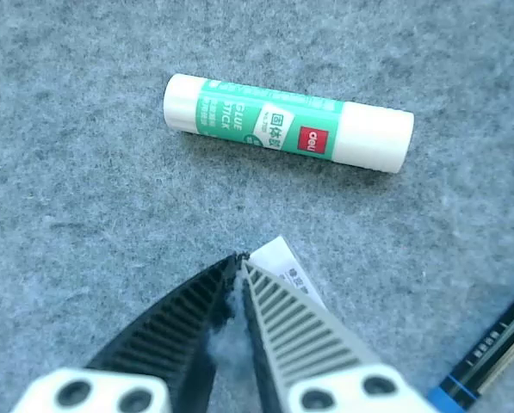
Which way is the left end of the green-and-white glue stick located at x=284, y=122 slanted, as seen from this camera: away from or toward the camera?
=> away
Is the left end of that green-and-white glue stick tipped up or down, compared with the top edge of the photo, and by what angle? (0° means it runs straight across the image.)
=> 12 degrees up
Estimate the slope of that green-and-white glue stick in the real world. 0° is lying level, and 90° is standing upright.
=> 1 degree
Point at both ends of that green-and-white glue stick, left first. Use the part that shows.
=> x=164, y=97 and x=407, y=148
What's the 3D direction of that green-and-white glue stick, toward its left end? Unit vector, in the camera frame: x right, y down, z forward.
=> x=-0.95, y=-0.25, z=0.18
